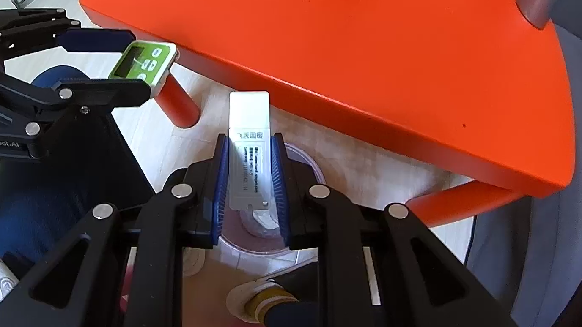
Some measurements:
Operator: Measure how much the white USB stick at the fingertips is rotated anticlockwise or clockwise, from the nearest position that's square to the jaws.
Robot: 2 deg clockwise
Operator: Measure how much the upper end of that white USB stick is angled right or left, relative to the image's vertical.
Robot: 2 deg right
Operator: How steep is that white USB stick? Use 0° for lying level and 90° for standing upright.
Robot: 13 deg
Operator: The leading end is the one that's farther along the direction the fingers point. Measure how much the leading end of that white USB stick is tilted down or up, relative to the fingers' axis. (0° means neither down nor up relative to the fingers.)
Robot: 57 deg up
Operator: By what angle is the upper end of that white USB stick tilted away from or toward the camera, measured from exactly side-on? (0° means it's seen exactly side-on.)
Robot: 3 deg away
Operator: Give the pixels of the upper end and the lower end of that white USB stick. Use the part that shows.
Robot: (252, 91) and (248, 210)
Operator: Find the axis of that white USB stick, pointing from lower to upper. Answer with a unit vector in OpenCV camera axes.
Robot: x=0.01, y=-1.00, z=0.00
